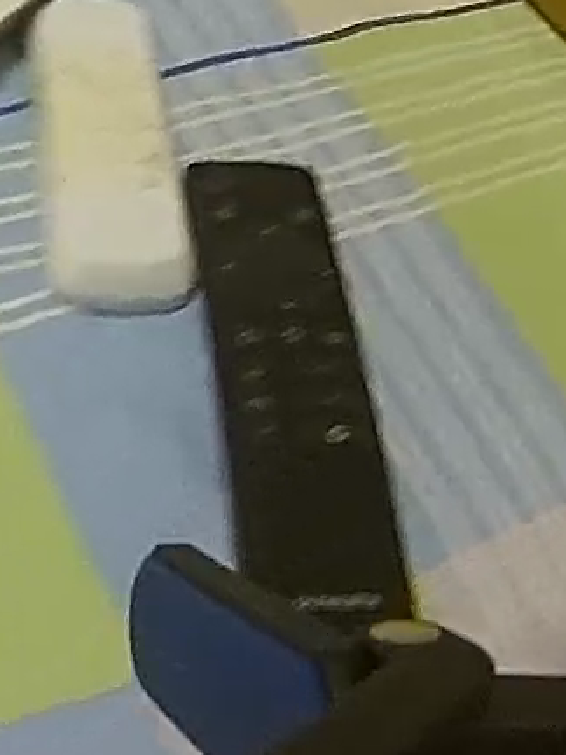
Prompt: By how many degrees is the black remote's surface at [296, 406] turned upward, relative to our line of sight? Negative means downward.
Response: 38

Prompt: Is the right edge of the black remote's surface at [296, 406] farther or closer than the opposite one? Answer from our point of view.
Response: Farther

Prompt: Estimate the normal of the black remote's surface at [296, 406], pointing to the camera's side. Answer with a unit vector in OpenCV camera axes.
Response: (0.23, -0.62, -0.75)

